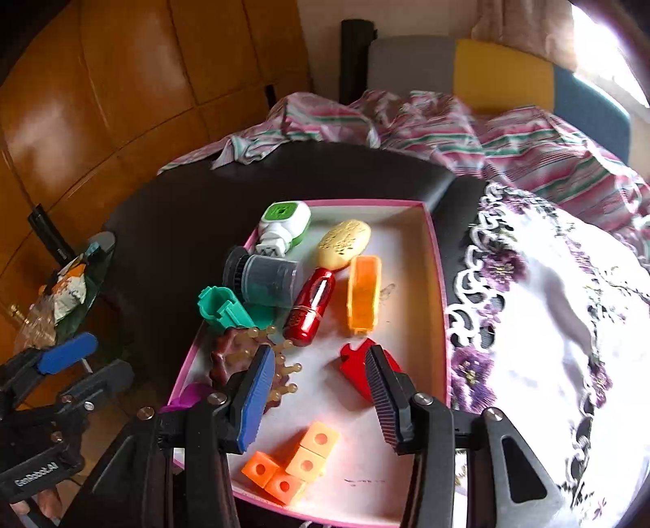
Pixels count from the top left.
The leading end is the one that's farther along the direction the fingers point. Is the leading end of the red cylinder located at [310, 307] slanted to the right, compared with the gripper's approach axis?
Yes.
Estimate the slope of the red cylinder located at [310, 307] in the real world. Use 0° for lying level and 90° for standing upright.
1°.
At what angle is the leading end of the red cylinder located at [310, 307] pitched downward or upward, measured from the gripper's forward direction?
38° up.
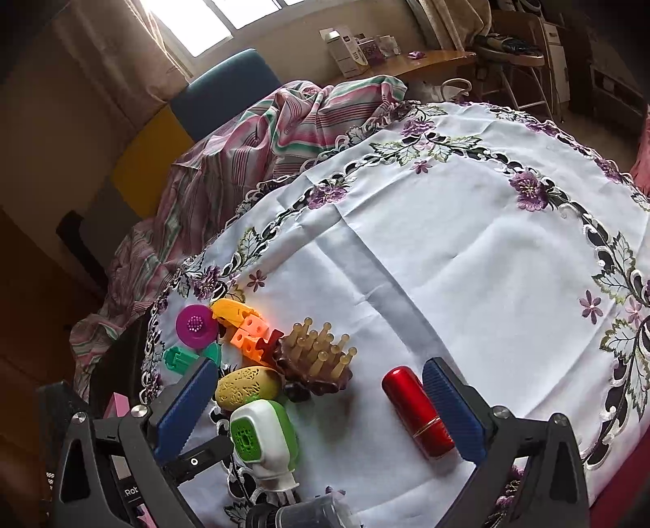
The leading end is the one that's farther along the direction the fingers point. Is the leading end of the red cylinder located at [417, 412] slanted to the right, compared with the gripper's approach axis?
No.
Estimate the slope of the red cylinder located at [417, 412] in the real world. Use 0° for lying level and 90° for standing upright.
3°.
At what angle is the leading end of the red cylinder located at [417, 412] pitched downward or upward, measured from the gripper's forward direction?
26° up.
